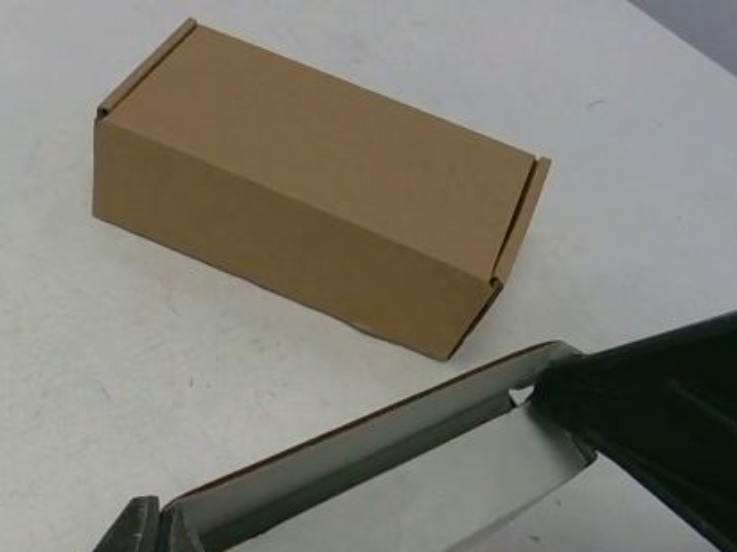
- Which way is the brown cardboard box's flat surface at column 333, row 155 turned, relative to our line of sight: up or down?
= Up.
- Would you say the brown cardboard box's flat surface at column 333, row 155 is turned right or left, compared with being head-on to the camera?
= Right.
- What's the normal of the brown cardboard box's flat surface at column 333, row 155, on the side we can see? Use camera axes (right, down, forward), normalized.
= [0.30, -0.68, -0.67]
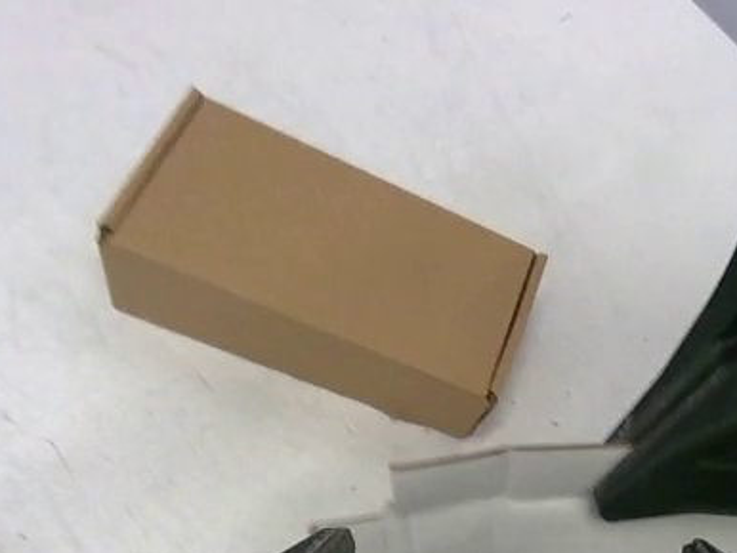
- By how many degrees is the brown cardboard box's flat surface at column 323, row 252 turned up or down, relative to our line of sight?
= 34° up.
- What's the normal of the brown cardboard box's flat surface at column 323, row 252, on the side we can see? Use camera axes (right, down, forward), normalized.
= [0.17, -0.54, -0.83]
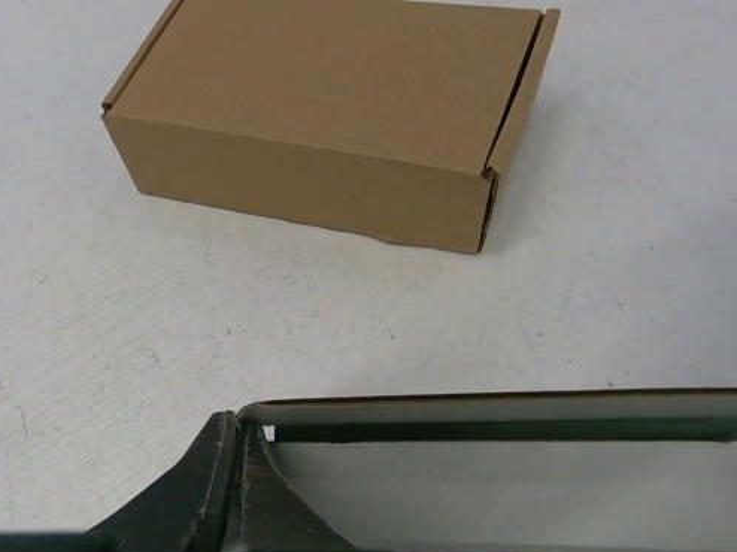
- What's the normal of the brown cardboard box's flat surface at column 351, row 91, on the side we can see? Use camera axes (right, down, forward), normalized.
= [-0.05, -0.53, -0.84]
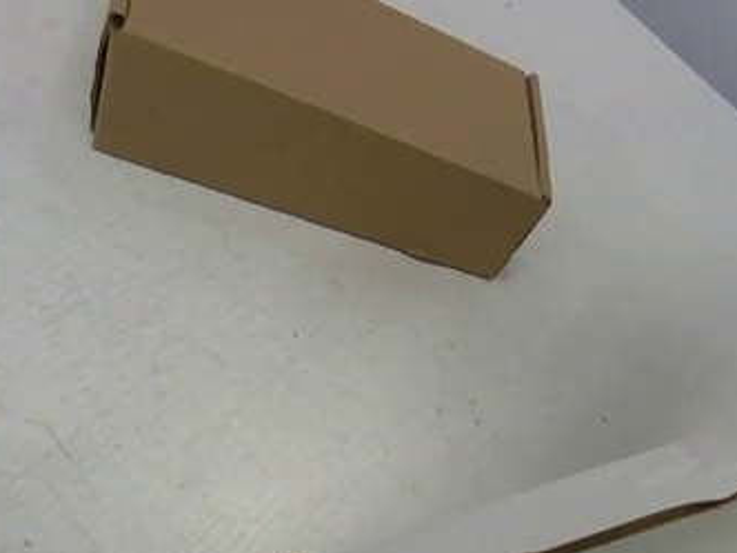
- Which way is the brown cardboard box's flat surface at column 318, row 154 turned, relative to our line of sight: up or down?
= Down.
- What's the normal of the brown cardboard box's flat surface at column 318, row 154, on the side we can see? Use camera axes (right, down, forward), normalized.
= [0.01, 0.67, -0.74]
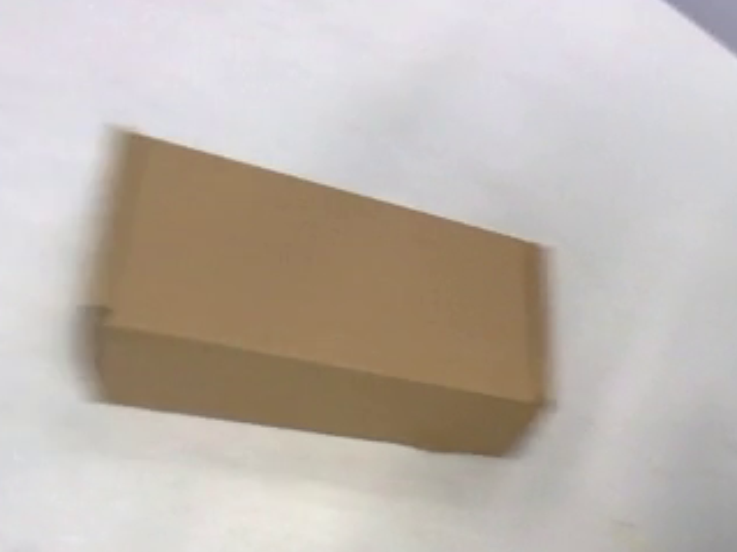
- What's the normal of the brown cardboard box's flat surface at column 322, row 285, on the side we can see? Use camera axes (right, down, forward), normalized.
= [0.25, -0.59, -0.77]
